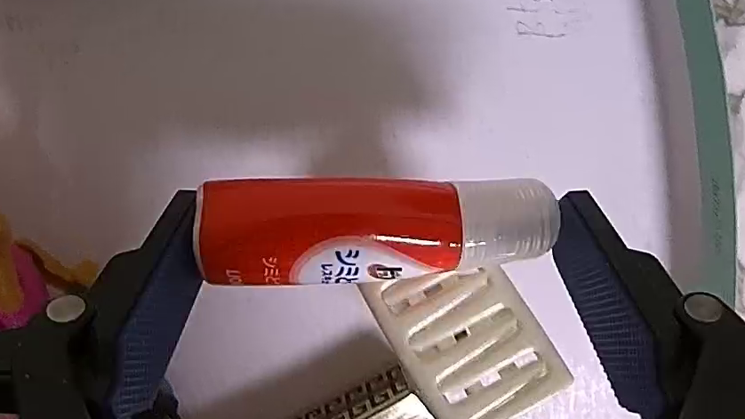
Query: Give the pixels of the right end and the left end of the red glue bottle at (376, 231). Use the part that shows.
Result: (559, 214) and (193, 234)
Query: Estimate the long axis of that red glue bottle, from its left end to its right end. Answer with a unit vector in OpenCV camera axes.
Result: (0.99, -0.05, 0.14)
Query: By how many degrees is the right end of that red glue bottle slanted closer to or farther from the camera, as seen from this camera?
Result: farther from the camera by 9 degrees
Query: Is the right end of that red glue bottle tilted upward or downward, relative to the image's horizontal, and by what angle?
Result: upward by 3 degrees
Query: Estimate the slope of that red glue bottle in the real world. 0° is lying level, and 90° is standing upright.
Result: 2 degrees
